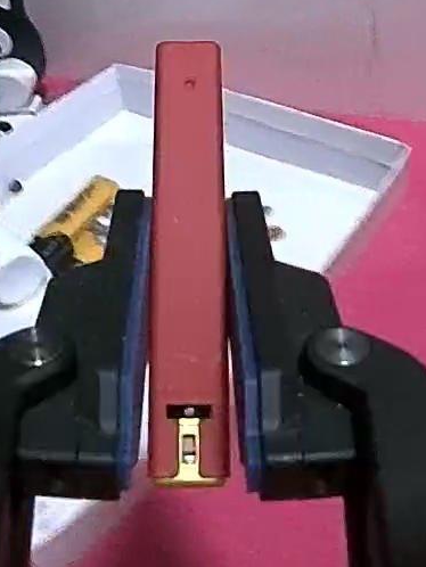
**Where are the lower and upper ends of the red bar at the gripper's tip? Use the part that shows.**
(187, 484) and (190, 42)

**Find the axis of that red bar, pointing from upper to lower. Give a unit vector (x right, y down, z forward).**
[0.01, 0.94, -0.34]

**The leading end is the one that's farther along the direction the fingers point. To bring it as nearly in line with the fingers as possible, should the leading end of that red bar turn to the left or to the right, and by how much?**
turn it 1 deg left

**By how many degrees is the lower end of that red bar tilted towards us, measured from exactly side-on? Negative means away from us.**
24

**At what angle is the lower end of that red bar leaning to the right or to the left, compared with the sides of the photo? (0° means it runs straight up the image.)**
0 deg

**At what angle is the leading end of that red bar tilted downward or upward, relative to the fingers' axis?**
34 deg up

